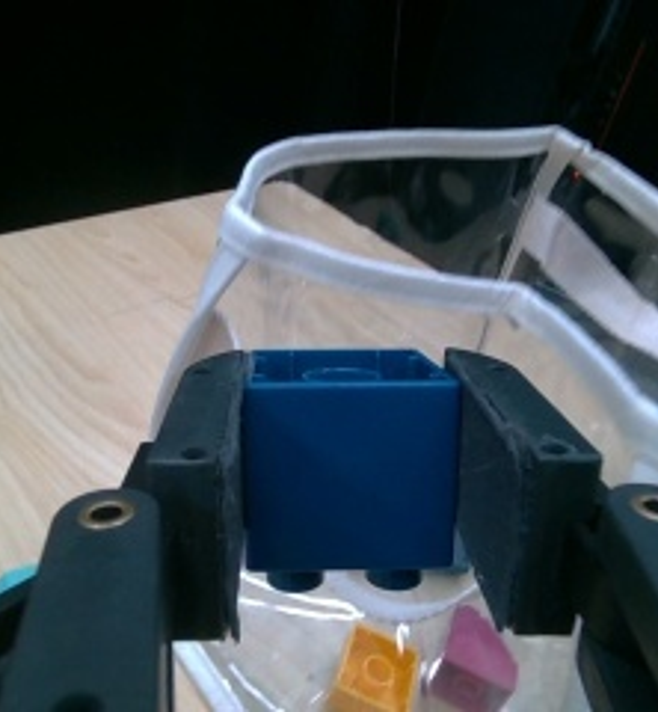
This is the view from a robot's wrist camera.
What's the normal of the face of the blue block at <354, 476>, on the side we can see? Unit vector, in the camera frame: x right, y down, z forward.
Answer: x=0.05, y=0.15, z=-0.99
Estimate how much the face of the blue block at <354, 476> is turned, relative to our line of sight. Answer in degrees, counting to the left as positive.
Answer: -5
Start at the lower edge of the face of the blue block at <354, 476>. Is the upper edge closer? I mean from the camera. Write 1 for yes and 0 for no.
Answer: 1
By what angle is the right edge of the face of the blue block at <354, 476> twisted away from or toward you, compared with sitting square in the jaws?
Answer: 0 degrees
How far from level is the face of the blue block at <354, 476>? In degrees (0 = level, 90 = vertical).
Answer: 62 degrees
